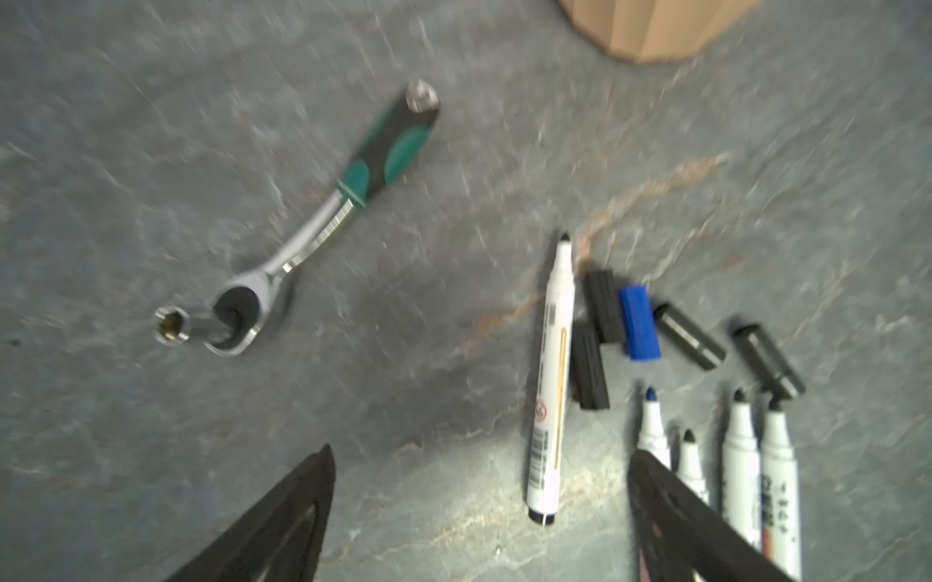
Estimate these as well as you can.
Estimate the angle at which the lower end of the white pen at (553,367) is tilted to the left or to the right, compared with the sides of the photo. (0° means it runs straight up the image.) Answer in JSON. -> {"direction": "left", "degrees": 5}
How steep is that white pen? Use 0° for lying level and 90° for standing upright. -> 4 degrees
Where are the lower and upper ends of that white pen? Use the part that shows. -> (540,523) and (565,233)
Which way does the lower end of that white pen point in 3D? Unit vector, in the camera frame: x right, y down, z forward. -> x=-0.15, y=0.97, z=-0.17
